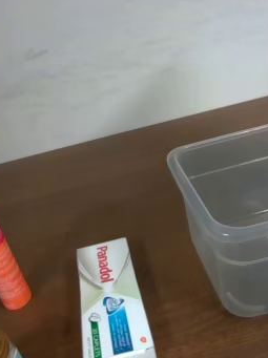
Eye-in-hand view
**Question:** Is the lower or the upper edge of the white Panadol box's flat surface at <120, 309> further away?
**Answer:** the upper edge

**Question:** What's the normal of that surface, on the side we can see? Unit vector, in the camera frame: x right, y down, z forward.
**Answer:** (-0.15, -0.84, -0.52)

